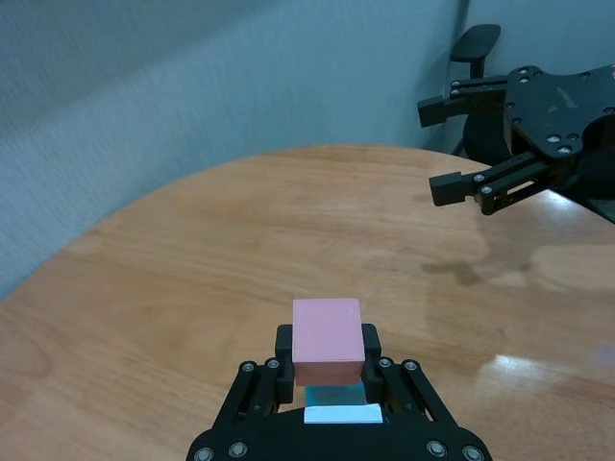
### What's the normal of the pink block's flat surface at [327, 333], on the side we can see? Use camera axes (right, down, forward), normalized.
[0.01, -0.67, -0.74]

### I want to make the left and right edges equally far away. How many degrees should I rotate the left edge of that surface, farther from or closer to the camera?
Turn it farther from the camera by 3 degrees

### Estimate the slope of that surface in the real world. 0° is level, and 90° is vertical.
10 degrees

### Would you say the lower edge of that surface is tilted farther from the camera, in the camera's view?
No

